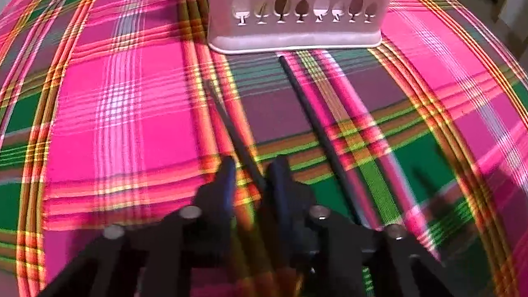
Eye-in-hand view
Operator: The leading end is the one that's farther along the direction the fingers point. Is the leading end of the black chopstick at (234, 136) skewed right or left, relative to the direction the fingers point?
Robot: left
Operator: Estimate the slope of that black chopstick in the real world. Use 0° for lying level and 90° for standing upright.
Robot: 0°
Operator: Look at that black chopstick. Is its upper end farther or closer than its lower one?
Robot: farther
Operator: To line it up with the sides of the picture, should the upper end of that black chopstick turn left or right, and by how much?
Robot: turn it right by 27°
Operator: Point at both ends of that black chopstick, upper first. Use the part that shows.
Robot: (205, 78) and (264, 192)
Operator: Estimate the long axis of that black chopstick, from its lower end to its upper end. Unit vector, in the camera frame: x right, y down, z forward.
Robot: [-0.46, -0.80, 0.39]
